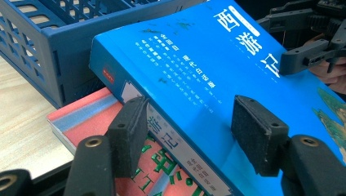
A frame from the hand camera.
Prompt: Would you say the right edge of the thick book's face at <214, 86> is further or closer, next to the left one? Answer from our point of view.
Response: further

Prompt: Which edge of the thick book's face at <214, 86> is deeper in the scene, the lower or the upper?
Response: upper

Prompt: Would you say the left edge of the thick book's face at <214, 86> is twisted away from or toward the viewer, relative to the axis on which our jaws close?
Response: toward

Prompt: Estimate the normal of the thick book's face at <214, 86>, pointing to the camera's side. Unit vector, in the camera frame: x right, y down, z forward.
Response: (0.36, -0.50, -0.79)

